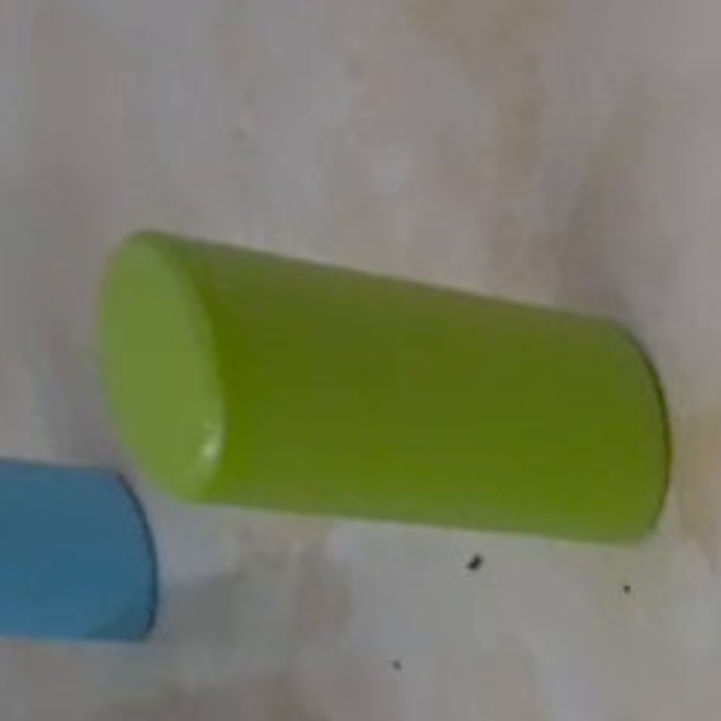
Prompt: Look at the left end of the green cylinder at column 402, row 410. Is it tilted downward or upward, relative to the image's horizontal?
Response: Up.

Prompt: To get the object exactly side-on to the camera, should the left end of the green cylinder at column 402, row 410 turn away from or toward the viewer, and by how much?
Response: Turn it away from the viewer by 23°.

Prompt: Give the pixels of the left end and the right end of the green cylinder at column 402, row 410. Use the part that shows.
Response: column 97, row 346 and column 669, row 466

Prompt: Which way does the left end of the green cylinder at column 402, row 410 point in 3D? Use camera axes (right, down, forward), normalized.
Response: (-0.92, -0.09, -0.38)

